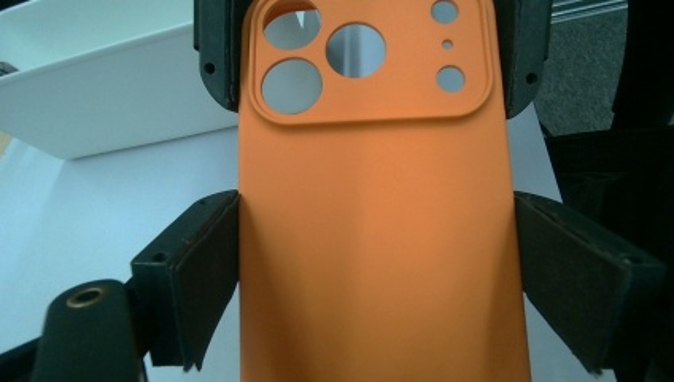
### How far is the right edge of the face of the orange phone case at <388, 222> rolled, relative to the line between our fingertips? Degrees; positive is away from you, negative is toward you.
-5

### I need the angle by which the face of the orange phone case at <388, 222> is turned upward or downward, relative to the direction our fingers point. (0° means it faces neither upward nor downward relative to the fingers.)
23° up.

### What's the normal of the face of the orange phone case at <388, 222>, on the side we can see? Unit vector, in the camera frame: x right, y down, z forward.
[-0.08, -0.09, -0.99]

